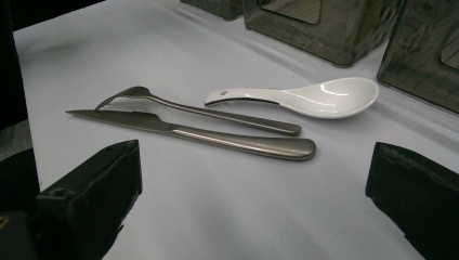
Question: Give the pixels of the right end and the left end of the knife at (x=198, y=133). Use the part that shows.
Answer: (x=314, y=156) and (x=67, y=107)

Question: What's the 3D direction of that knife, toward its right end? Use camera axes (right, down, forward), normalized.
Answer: (0.92, 0.17, -0.36)

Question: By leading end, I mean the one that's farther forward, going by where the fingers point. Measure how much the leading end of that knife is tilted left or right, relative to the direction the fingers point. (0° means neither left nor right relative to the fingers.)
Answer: 66 degrees left

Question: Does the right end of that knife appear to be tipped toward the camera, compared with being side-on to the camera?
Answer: yep

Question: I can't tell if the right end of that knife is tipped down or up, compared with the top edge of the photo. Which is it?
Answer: down

